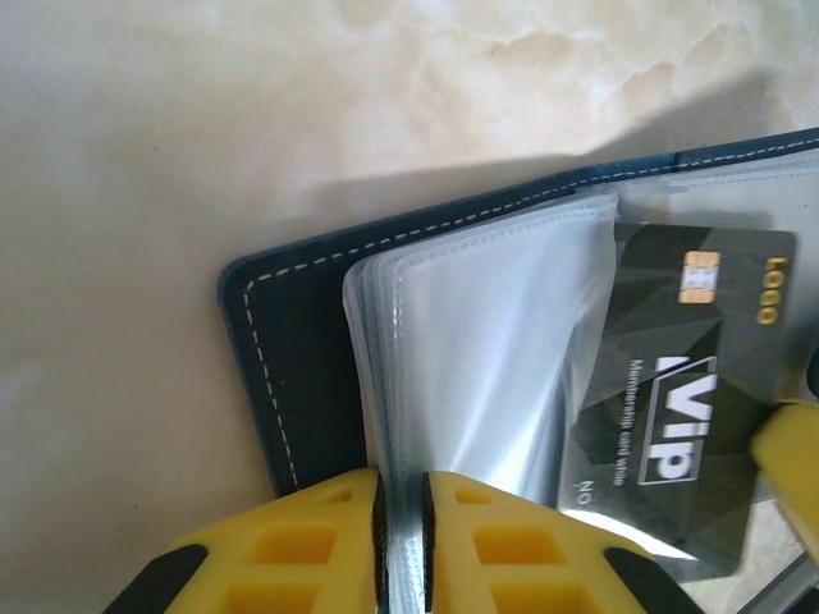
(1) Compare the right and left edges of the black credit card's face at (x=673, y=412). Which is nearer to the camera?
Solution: left
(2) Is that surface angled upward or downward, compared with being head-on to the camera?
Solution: down
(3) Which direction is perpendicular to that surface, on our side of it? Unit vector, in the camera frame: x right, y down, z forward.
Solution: x=0.21, y=0.20, z=-0.96
